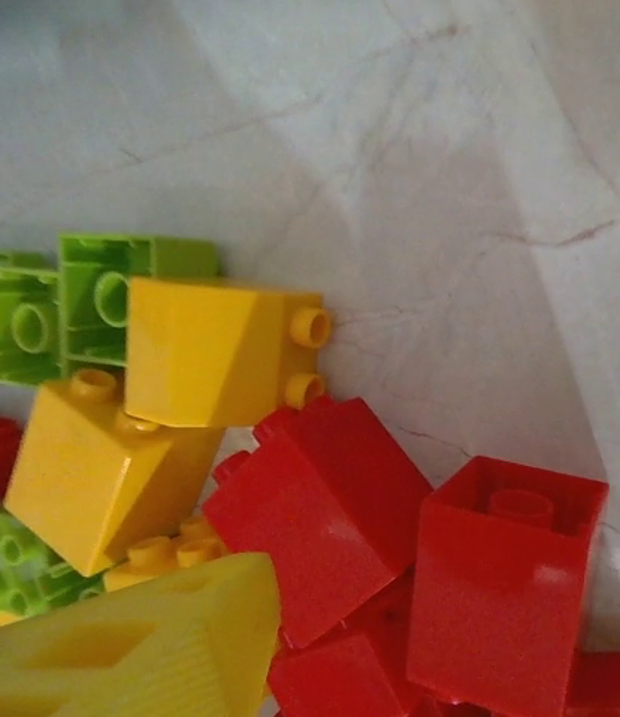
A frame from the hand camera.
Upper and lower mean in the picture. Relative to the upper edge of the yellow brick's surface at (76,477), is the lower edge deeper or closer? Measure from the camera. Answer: deeper
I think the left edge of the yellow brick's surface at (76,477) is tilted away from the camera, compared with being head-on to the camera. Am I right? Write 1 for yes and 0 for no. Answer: 1
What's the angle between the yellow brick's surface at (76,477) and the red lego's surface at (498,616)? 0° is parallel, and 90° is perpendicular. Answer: 3°
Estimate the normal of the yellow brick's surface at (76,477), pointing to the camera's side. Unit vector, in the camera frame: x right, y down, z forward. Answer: x=-0.56, y=0.12, z=-0.82
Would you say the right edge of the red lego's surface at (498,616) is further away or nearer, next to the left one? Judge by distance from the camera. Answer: nearer
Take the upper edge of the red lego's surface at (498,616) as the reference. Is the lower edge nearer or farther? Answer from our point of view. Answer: farther
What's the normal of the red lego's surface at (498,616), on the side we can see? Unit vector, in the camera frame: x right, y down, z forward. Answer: x=-0.58, y=0.07, z=-0.81
